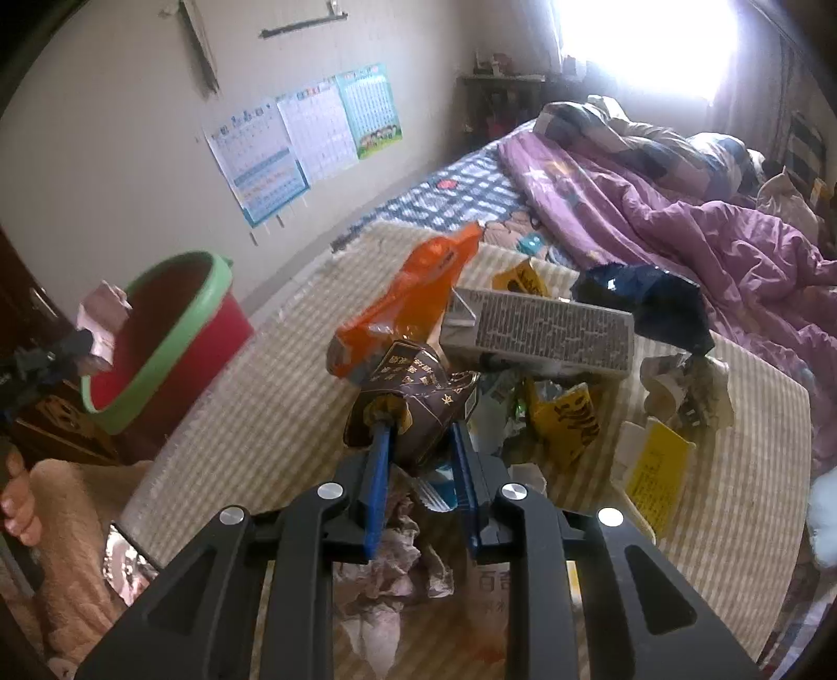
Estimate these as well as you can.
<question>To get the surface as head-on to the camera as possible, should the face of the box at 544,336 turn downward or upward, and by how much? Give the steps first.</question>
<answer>Normal (right, down, forward): (-0.24, -0.34, -0.91)
Result: turn it 21 degrees down</answer>
